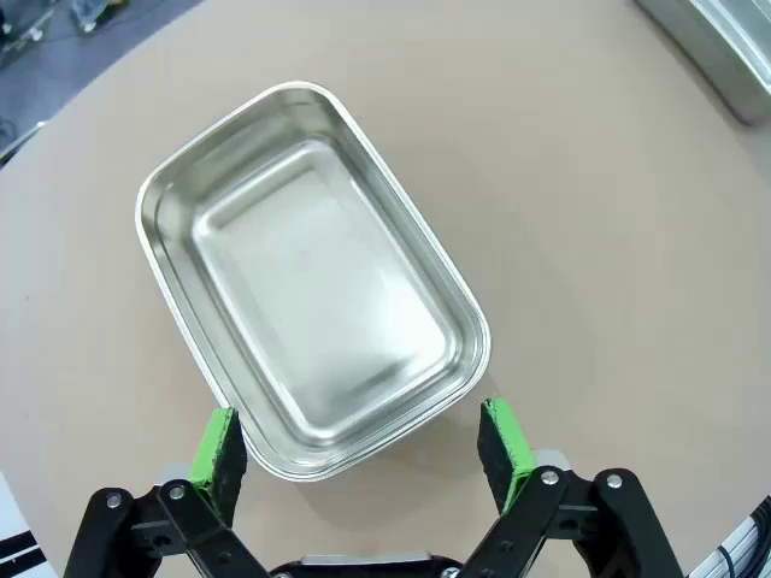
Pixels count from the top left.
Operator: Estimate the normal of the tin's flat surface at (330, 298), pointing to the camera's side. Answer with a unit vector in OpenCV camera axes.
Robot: [-0.07, -0.11, -0.99]
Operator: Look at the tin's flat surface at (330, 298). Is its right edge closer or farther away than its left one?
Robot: Closer
